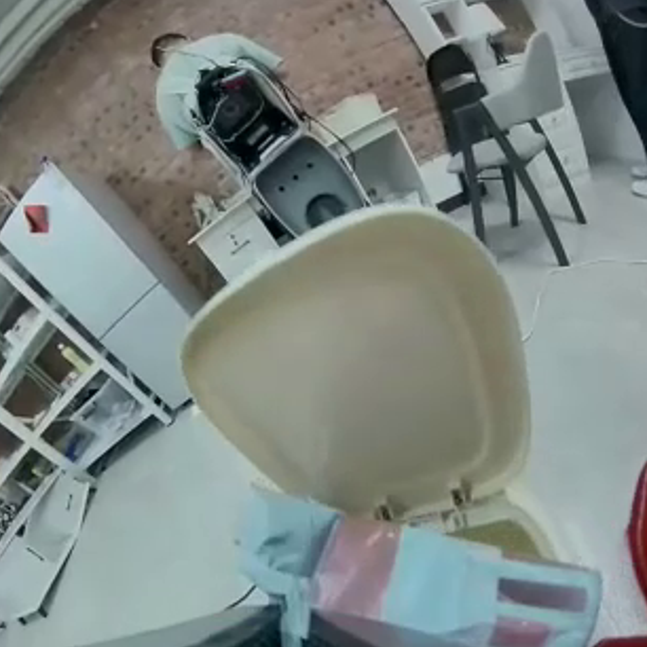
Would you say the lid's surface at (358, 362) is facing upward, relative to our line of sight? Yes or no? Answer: no
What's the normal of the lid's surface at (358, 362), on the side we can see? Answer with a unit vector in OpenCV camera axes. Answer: [-0.01, 0.49, -0.87]
